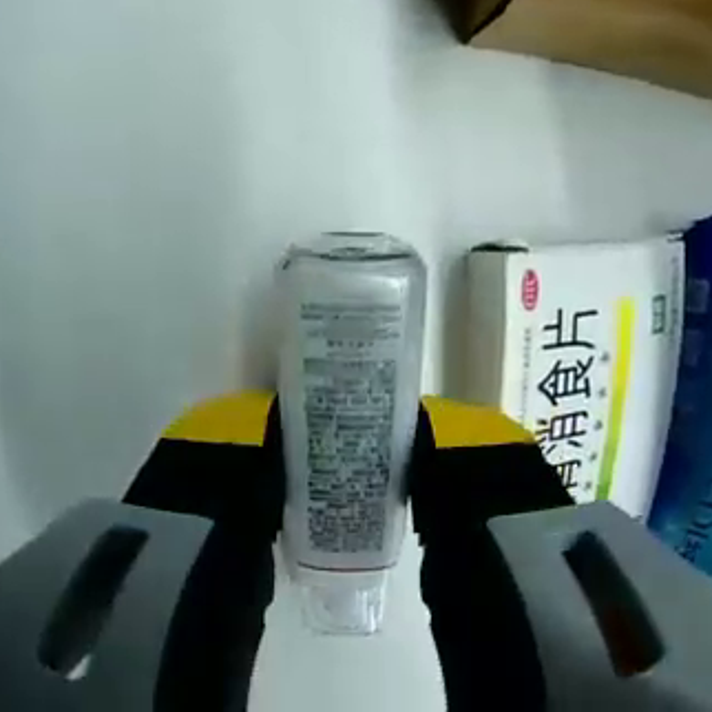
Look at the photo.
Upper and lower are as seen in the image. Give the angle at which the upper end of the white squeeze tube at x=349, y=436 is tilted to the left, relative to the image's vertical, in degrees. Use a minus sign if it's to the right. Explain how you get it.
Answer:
Ends: upper x=358, y=232; lower x=336, y=632
Result: -3
